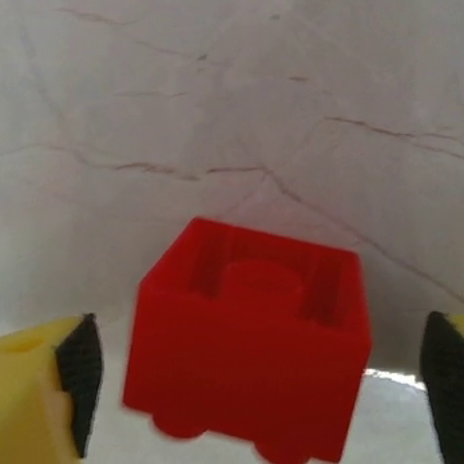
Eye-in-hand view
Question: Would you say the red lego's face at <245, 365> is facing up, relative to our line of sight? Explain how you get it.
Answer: Normal (right, down, forward): (-0.19, 0.30, -0.93)
Result: No

